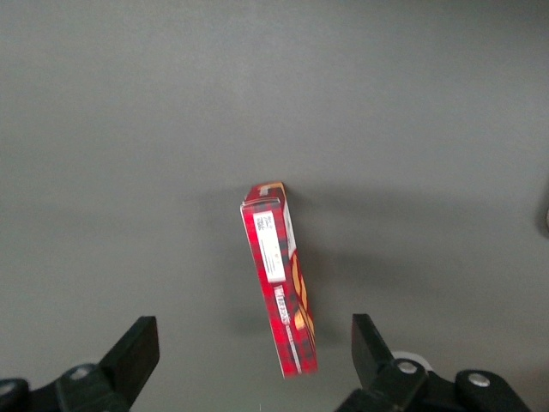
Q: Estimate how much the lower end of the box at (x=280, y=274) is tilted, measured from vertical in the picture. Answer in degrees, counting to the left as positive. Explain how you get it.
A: Ends: lower (x=304, y=374); upper (x=258, y=185)
Result: -14
